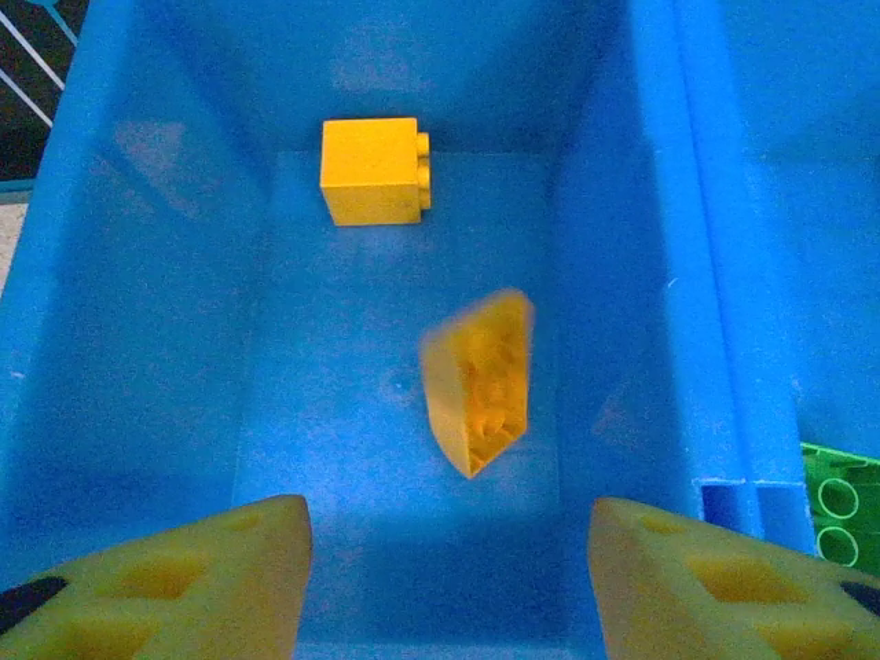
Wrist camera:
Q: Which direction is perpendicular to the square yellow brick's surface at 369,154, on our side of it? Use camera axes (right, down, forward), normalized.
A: x=-0.01, y=-0.31, z=-0.95
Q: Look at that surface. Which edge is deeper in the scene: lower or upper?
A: upper
